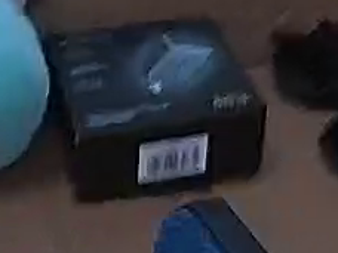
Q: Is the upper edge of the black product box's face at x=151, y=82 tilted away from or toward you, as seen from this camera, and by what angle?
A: away by 57°
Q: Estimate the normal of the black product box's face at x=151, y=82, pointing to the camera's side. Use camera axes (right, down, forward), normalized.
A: (0.05, -0.81, -0.58)
